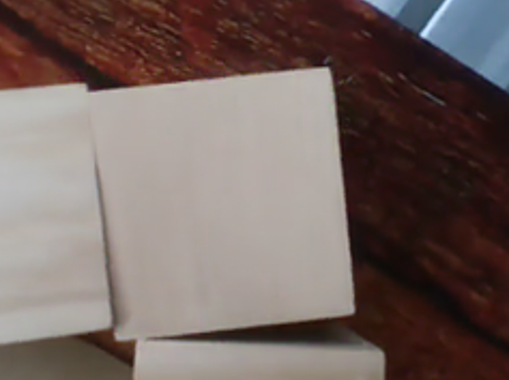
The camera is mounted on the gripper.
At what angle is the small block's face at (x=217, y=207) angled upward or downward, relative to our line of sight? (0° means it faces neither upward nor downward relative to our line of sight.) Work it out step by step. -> Normal (right, down, forward): x=0.07, y=0.06, z=-1.00
Result: 4 deg downward
